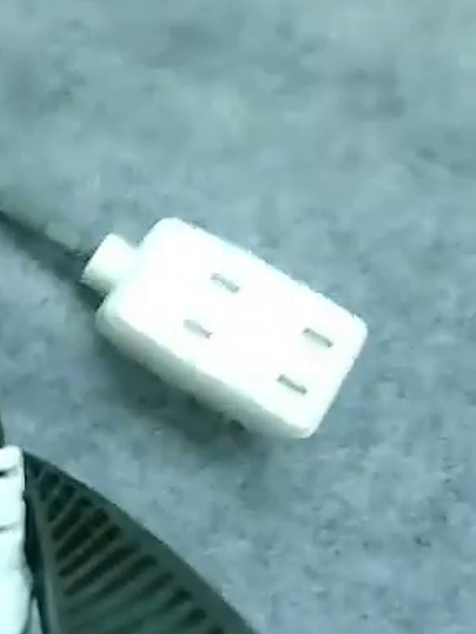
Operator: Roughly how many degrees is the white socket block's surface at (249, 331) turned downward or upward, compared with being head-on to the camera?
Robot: Up by 11 deg.
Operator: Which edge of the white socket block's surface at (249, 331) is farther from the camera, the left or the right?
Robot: Right.
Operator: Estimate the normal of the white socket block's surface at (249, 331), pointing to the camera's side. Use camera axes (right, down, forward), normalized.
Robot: x=0.35, y=-0.20, z=-0.91
